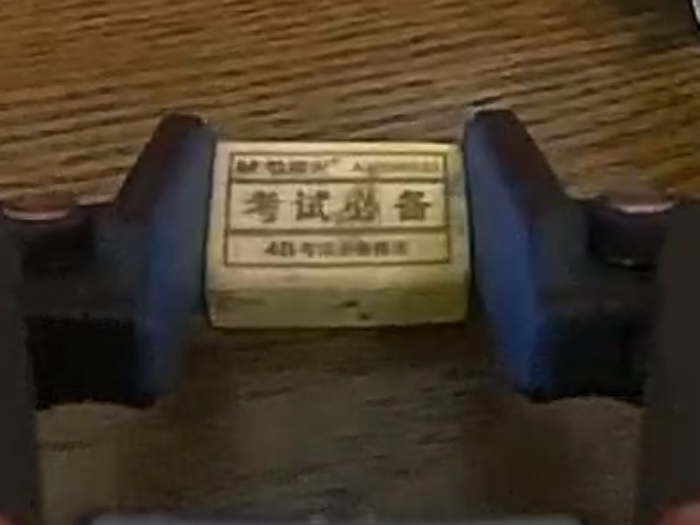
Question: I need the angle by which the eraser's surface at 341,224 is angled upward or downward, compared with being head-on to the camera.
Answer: Upward by 26 degrees.

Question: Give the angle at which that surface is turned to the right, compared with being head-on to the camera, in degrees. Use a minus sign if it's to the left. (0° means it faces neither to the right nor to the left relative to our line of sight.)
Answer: 2

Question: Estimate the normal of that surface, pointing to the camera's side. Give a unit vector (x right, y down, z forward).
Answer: [0.04, -0.41, -0.91]

